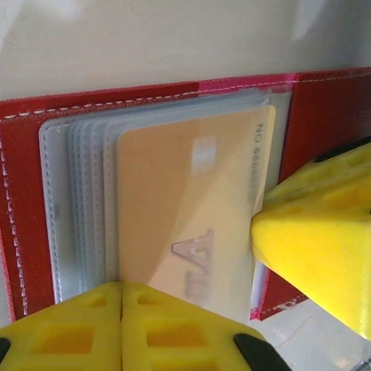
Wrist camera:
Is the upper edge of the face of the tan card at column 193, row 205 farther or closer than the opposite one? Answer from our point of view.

Closer.

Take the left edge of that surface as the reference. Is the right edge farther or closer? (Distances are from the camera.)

Farther.

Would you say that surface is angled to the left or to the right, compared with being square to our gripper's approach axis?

To the right.

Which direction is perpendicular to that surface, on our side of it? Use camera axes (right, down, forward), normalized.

[0.64, 0.32, -0.70]

